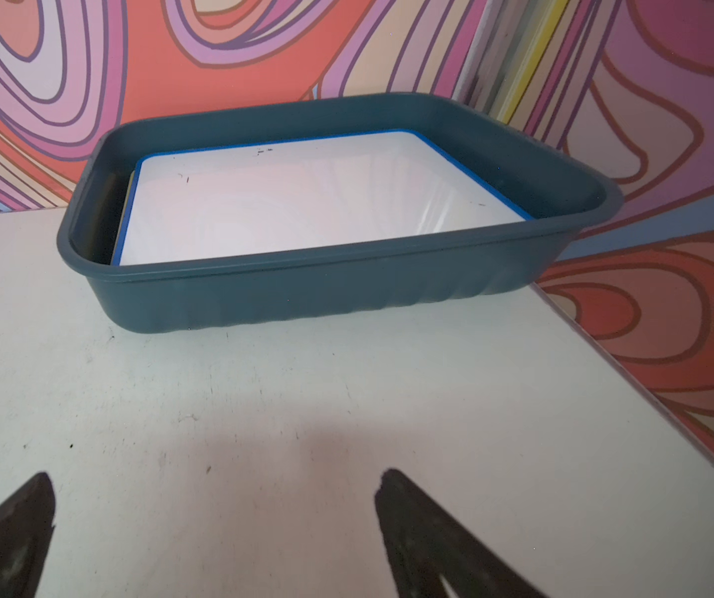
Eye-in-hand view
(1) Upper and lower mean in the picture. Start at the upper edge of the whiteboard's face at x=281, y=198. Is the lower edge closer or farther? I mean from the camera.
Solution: closer
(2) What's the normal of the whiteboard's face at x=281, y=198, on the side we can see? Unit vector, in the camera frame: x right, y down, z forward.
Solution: (0.22, -0.71, -0.67)
